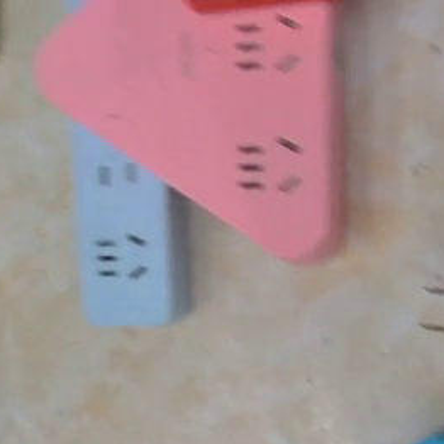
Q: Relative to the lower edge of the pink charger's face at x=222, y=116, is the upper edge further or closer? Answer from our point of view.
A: further
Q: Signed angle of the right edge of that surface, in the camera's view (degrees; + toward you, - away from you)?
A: 19
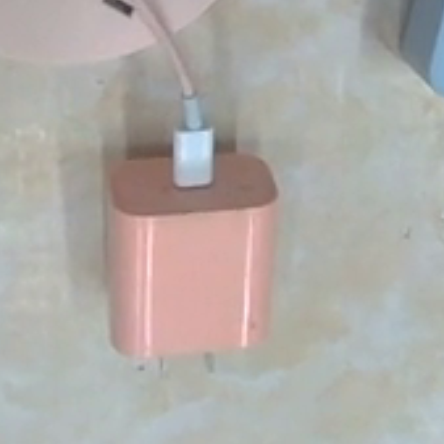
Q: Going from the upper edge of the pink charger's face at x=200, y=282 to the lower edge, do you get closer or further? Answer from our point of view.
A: further
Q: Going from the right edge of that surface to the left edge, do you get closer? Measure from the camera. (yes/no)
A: yes
